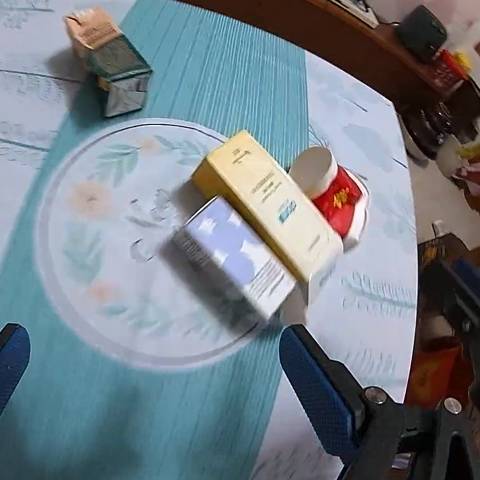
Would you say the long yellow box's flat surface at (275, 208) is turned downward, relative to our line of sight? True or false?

false

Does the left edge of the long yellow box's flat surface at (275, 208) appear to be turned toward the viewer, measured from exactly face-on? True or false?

true

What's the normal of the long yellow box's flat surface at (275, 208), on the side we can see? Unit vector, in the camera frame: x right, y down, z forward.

(0.43, -0.27, -0.86)

